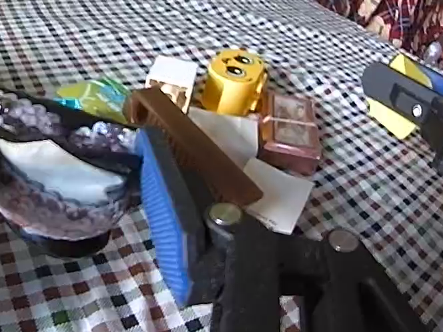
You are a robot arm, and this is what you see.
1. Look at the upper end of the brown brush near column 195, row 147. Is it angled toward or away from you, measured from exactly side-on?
away
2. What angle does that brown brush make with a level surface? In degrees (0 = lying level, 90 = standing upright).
1°
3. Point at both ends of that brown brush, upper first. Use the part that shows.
column 136, row 88 and column 253, row 205
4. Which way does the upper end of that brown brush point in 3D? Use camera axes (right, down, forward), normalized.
x=-0.62, y=-0.60, z=0.50
